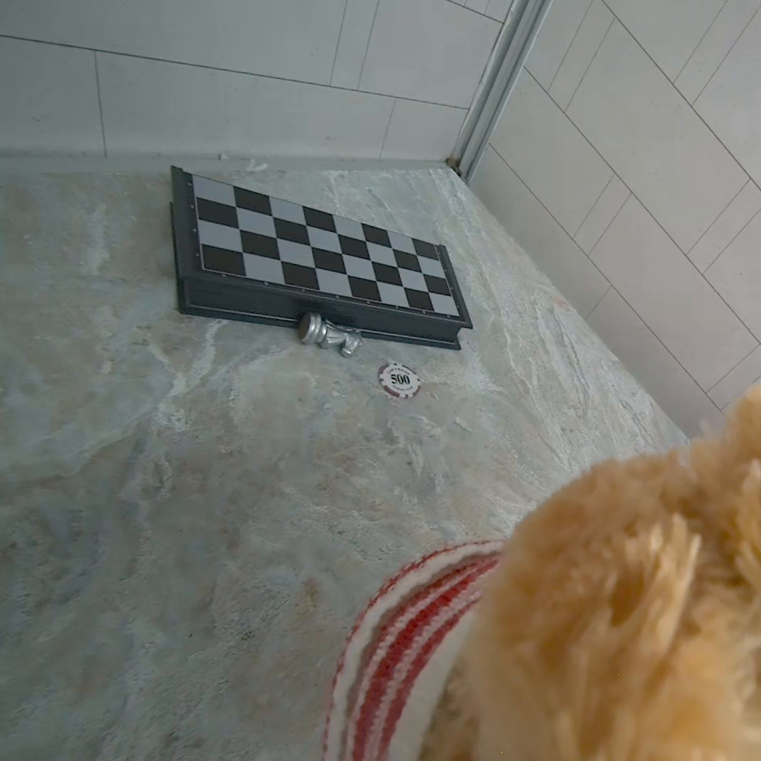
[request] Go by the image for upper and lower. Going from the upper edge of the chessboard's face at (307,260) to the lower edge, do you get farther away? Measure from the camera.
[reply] No.
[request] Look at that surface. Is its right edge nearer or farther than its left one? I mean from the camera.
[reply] Farther.
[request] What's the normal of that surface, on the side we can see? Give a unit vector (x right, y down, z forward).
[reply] [0.29, -0.61, -0.74]
